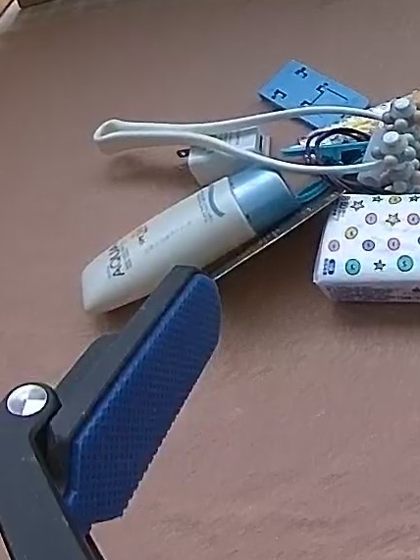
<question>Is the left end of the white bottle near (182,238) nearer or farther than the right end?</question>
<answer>Farther</answer>
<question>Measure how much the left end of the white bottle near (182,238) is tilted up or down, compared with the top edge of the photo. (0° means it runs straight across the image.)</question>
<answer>29 degrees down</answer>
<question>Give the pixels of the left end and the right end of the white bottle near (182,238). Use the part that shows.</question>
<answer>(78,296) and (287,180)</answer>
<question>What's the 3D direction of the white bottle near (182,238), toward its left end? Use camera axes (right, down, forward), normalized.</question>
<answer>(-0.85, 0.47, 0.23)</answer>
